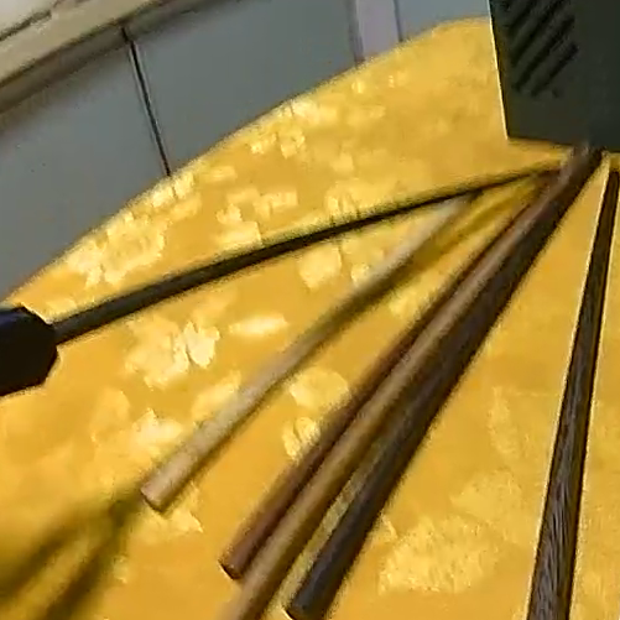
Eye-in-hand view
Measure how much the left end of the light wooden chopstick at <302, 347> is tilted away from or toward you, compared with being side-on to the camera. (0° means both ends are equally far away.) toward by 31 degrees
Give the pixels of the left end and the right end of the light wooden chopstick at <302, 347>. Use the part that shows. <148, 504> and <470, 201>
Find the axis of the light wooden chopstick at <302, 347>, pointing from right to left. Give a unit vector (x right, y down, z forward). (-0.66, 0.56, -0.50)
